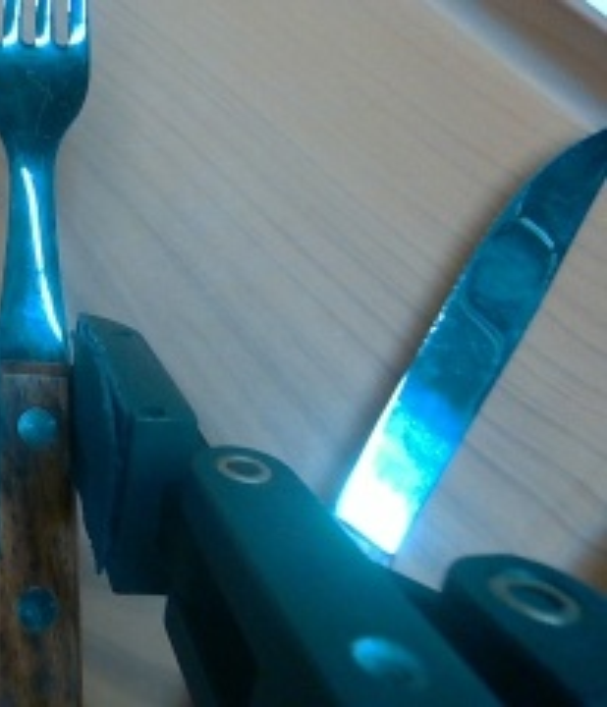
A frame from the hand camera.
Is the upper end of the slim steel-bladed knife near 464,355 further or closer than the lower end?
Further.
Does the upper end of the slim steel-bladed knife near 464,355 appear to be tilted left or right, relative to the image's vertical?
Right.
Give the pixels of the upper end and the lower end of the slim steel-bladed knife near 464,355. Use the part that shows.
595,129 and 357,544
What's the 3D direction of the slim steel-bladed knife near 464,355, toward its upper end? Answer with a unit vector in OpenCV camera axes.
(0.44, -0.80, 0.41)
